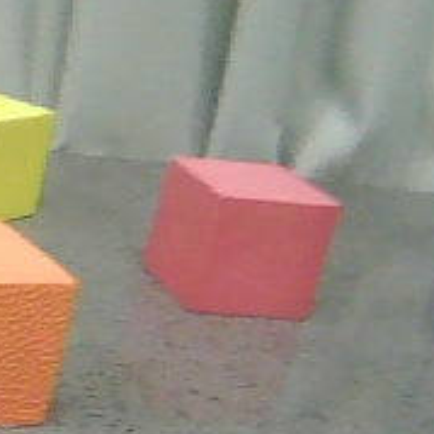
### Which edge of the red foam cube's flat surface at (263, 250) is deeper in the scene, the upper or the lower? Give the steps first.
Normal (right, down, forward): x=0.39, y=0.36, z=-0.85
Result: the lower edge

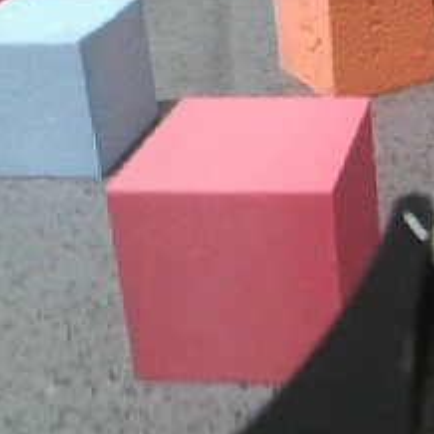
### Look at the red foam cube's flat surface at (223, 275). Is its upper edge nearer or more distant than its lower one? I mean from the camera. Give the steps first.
Normal (right, down, forward): x=-0.30, y=0.49, z=-0.82
Result: nearer

